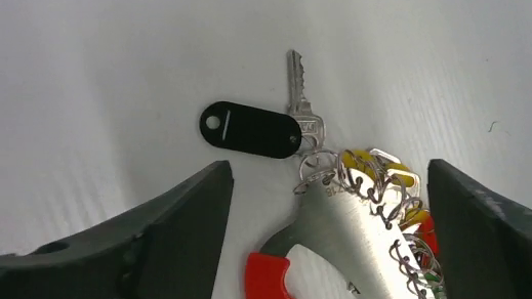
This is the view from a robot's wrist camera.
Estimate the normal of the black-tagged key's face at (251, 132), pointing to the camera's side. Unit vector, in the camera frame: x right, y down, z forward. [0.17, 0.02, -0.99]
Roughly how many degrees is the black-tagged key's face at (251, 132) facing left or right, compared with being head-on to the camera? 8 degrees right
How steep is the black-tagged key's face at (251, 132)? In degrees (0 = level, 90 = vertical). 2 degrees
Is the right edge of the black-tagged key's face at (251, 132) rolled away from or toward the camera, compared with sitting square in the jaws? Away from the camera
